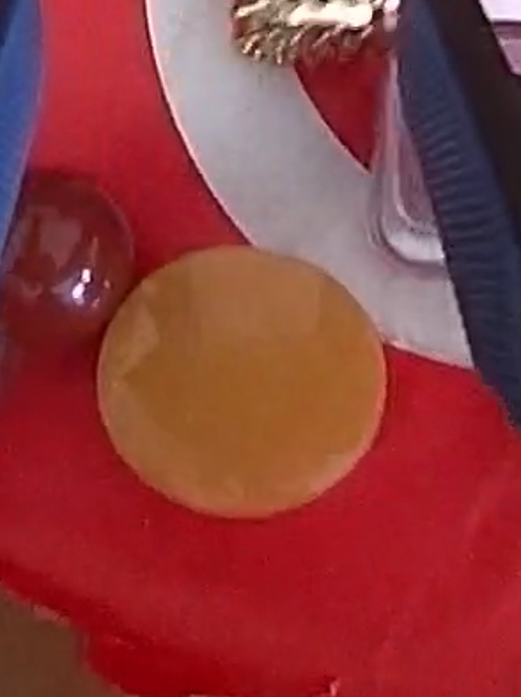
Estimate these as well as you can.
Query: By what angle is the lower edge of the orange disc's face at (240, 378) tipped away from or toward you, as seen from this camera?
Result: 6° away from me
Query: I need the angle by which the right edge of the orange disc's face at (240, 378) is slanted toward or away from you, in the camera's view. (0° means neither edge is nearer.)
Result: 5° toward me
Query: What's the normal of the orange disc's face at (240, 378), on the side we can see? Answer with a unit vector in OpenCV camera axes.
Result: x=-0.07, y=0.08, z=-0.99
